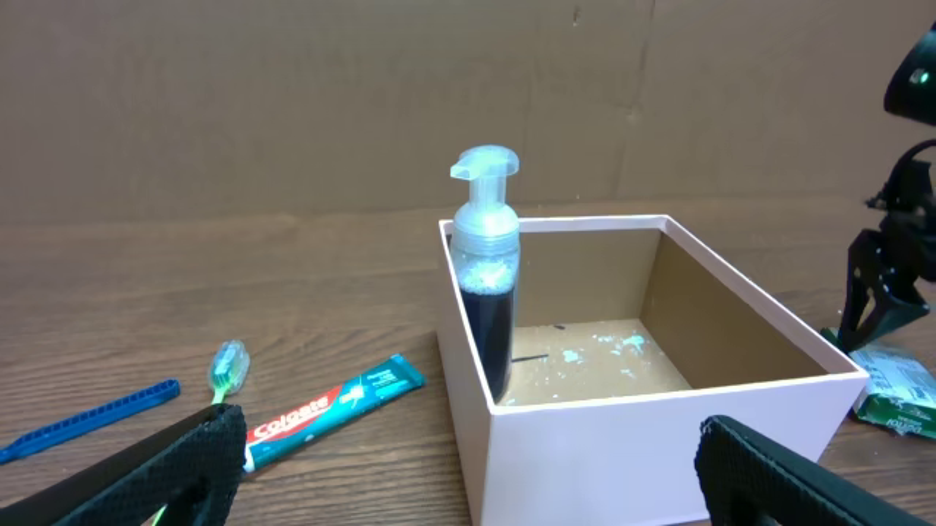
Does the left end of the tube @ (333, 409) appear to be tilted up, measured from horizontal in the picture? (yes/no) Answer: no
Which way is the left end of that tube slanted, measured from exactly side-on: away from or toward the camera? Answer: toward
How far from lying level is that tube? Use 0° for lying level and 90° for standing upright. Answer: 4 degrees
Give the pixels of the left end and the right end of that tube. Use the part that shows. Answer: (236, 459) and (418, 365)
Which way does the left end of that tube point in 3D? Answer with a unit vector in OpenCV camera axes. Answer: x=-0.71, y=0.26, z=-0.66
